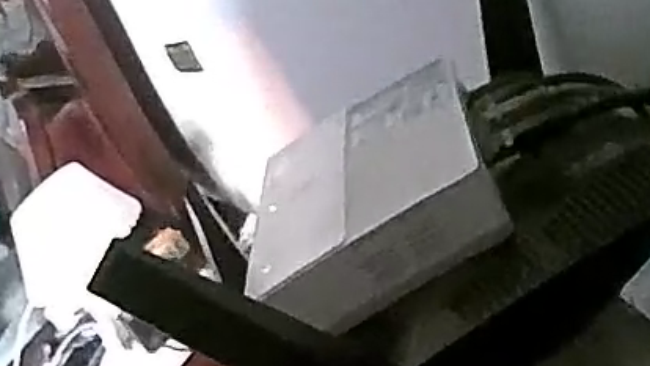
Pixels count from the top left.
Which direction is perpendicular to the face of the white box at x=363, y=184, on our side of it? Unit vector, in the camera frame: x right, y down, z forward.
x=-0.51, y=-0.79, z=-0.34

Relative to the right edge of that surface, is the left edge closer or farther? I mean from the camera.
Farther

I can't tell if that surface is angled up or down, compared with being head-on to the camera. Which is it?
Up

